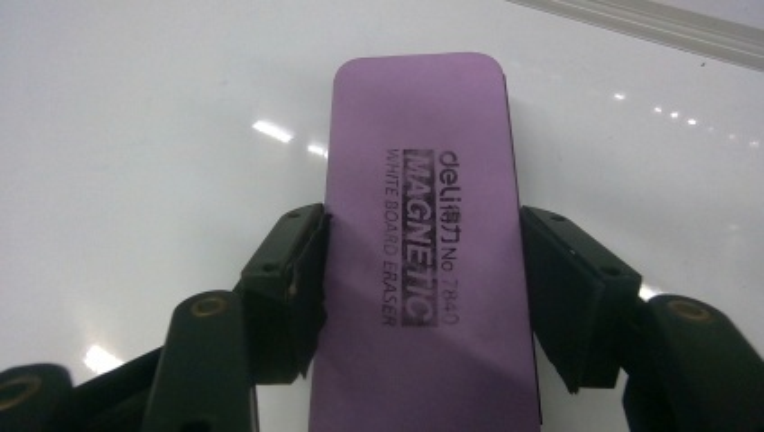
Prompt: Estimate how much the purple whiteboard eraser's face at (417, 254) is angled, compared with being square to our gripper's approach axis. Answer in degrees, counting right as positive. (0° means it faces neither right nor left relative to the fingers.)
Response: -7

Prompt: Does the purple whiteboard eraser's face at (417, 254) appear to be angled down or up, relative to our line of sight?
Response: Up.

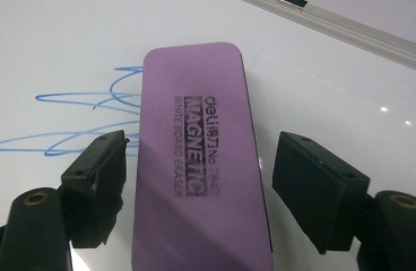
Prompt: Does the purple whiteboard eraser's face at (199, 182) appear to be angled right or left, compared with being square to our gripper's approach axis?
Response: Left.

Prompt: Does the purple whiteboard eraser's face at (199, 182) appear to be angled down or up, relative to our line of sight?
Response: Up.

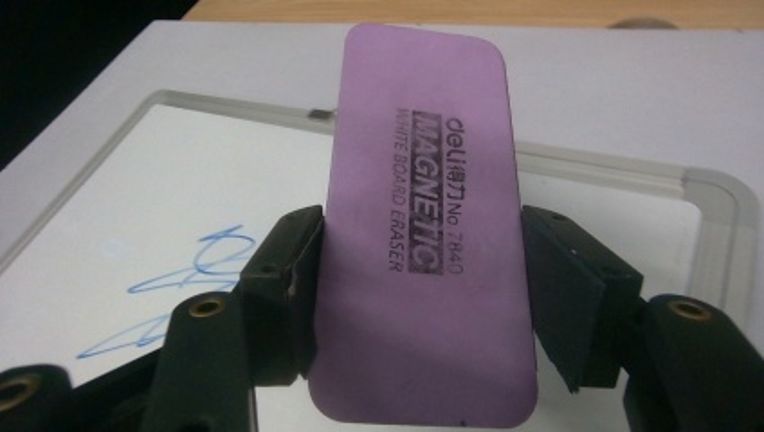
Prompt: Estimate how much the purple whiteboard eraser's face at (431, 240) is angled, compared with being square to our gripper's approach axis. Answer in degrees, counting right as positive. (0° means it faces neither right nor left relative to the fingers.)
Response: 4

